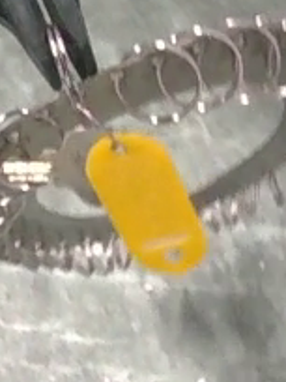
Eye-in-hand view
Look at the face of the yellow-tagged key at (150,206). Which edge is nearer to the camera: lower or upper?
Upper
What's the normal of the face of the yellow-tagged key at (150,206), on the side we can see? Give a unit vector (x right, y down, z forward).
[0.02, 0.54, -0.84]
